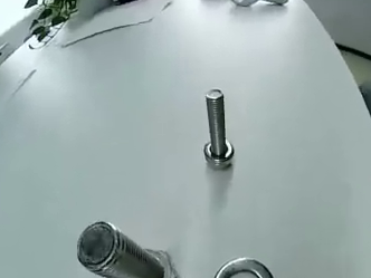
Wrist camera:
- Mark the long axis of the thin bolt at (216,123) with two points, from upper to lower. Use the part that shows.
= (214,89) and (219,157)
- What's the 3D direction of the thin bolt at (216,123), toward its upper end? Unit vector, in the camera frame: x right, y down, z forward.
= x=-0.17, y=-0.67, z=-0.73
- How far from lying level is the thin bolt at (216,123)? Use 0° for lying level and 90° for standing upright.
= 89 deg
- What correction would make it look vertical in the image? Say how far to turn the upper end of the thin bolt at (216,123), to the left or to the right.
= turn it 4 deg to the right
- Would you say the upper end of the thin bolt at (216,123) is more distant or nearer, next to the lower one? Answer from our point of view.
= nearer
